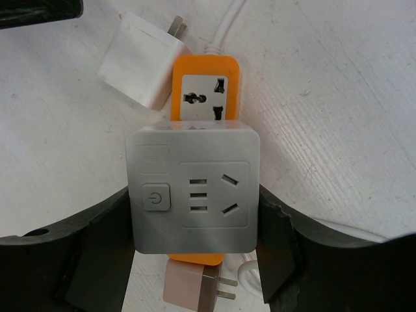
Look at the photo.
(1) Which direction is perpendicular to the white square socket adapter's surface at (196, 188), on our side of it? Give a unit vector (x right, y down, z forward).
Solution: x=0.00, y=0.13, z=-0.99
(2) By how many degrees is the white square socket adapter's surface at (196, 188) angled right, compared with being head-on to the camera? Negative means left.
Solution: -3
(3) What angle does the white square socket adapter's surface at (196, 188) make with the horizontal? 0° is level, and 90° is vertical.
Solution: 10 degrees.
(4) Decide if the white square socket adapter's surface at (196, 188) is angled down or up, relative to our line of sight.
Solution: Down.
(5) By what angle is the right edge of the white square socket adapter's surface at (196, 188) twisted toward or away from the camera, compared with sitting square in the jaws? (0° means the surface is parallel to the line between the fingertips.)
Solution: 0 degrees.
